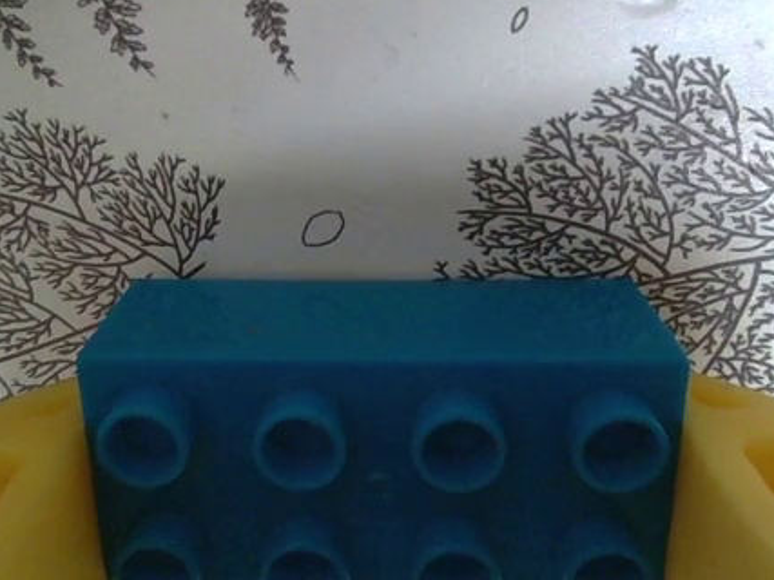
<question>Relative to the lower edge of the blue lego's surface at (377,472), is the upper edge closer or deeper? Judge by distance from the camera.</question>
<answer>closer</answer>
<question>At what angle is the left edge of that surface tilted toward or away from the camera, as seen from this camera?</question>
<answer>away by 1 degree</answer>
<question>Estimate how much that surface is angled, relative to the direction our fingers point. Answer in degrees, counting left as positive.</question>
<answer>1</answer>
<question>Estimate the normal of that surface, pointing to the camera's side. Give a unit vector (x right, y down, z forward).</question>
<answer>x=0.00, y=0.41, z=-0.91</answer>
